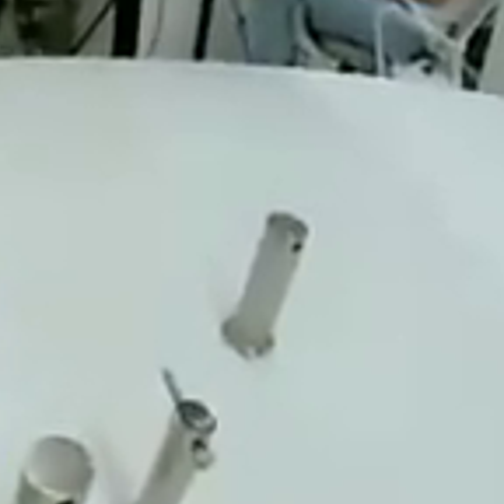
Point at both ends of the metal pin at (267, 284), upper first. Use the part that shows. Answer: (291, 214) and (242, 353)
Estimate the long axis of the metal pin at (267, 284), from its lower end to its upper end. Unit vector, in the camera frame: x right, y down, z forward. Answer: x=0.29, y=-0.82, z=-0.50
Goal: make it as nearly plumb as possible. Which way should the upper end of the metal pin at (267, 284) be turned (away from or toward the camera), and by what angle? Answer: turn it toward the camera by 1 degree
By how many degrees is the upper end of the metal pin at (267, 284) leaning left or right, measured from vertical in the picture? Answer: right by 20 degrees
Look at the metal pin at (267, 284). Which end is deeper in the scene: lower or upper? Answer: lower
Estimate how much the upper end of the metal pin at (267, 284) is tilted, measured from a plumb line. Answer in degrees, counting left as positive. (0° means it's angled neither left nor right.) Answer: 0
